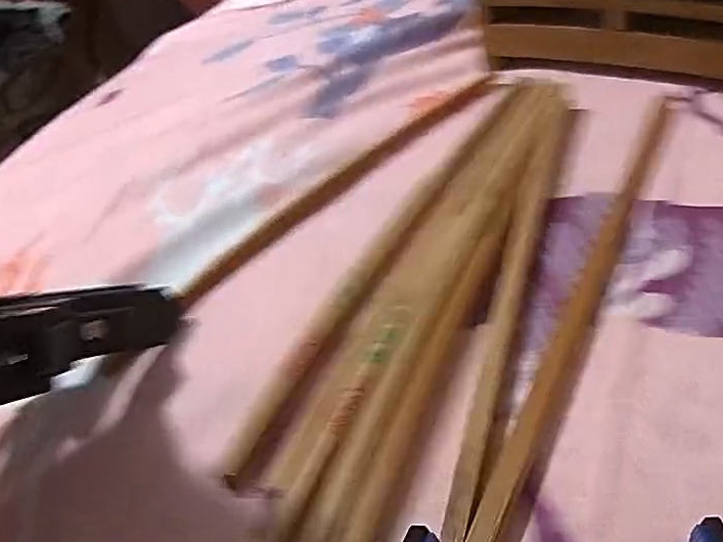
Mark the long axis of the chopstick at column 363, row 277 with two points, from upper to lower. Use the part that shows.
column 524, row 86 and column 222, row 482
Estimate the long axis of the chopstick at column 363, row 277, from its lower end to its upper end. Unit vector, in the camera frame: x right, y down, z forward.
(0.51, -0.65, 0.56)
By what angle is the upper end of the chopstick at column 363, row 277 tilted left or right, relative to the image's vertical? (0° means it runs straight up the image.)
right by 37 degrees
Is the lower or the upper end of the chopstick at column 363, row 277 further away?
the upper end
